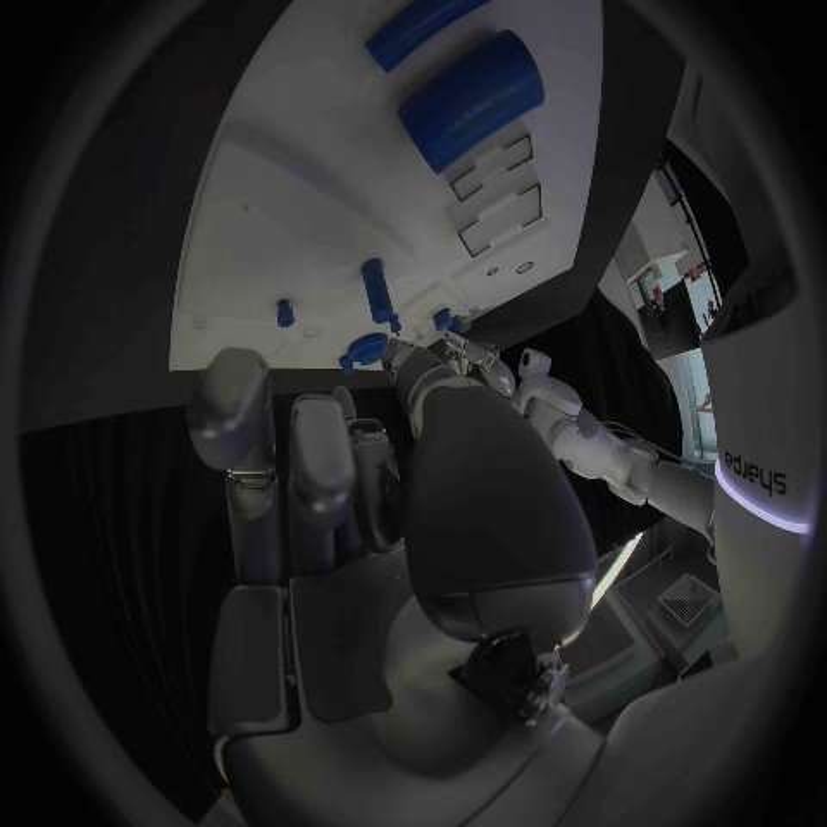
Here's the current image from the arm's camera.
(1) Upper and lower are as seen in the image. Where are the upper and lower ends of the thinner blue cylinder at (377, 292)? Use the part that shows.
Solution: (369, 260) and (385, 323)
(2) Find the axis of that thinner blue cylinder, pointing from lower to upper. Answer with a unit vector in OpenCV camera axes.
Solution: (-0.32, -0.95, 0.00)
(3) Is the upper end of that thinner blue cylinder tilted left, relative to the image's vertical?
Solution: yes
